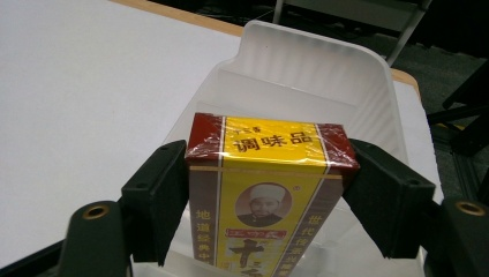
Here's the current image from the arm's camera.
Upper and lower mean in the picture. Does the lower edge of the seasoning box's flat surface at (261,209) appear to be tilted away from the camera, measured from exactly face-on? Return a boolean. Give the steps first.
Normal (right, down, forward): (0.02, 0.64, -0.77)
Result: true

